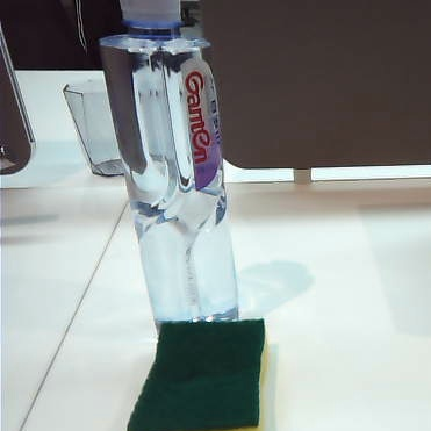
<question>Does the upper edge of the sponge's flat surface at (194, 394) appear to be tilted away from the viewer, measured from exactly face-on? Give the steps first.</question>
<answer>Normal (right, down, forward): x=-0.05, y=-0.93, z=-0.37
Result: Yep</answer>
